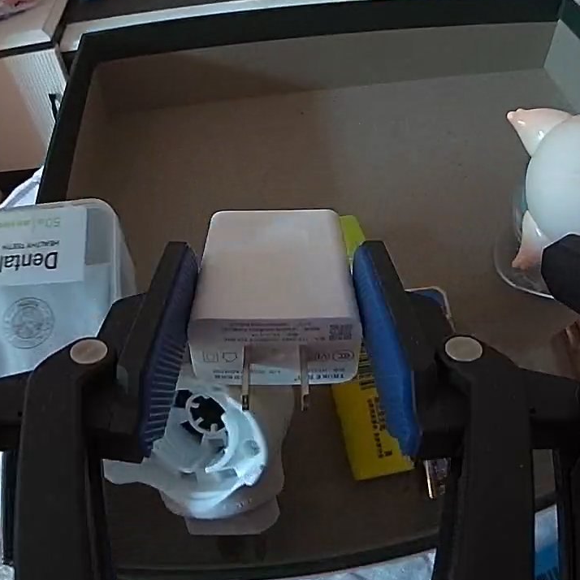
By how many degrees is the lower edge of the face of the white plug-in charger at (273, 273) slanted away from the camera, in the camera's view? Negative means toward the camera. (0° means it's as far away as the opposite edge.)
-46
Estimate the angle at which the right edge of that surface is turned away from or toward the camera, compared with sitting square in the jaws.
6° toward.
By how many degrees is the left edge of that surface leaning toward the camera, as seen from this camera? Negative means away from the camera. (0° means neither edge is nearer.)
-7
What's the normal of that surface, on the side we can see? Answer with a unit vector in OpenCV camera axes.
[-0.07, -0.69, -0.72]
